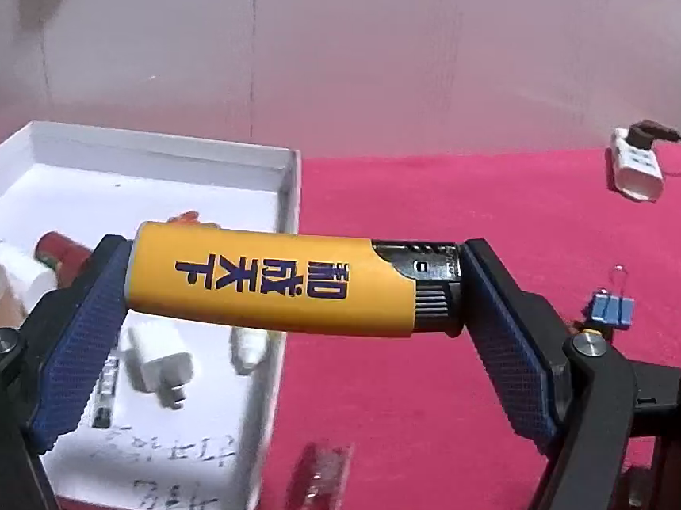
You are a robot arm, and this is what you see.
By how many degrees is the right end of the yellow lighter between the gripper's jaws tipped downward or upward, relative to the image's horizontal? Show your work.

Ends: right (463, 293); left (128, 261)
Result: 5° down

